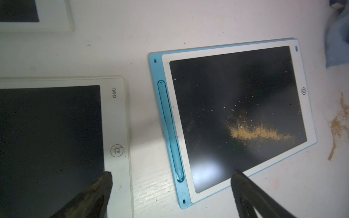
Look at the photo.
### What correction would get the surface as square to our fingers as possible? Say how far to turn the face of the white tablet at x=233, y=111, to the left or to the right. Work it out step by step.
Normal (right, down, forward): x=0.29, y=-0.03, z=-0.96
Fingers: x=-0.02, y=-0.46, z=0.89
Result: Turn it to the left by 18°

